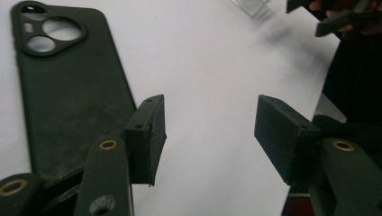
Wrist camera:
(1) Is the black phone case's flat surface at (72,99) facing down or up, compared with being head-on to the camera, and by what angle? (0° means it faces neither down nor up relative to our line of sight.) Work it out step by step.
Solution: Normal (right, down, forward): [0.38, -0.47, -0.80]
Result: up by 30 degrees
